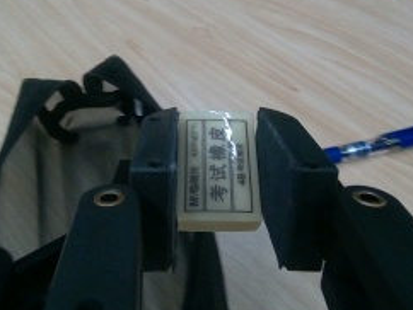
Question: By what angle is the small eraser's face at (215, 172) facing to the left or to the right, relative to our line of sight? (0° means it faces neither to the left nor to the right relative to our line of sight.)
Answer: To the right by 6°

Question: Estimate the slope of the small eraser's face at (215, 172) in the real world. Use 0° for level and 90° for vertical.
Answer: 4°

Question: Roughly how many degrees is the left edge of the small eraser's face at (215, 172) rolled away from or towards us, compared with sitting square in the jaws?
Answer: 0°

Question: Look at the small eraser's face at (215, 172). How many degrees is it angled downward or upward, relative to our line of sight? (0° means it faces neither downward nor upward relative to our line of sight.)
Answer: Upward by 26°

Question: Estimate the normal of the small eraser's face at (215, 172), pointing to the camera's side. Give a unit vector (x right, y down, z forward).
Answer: (0.07, -0.47, -0.88)

